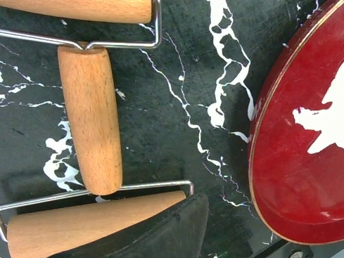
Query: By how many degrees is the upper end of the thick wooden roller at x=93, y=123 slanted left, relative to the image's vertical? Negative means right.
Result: 8
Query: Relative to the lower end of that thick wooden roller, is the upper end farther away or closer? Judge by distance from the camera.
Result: closer
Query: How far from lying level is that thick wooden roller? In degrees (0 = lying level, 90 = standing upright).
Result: 2°
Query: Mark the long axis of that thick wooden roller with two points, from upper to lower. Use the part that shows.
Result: x=83, y=47 and x=103, y=194
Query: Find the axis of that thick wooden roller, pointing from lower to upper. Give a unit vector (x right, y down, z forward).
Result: (0.03, -0.88, -0.47)
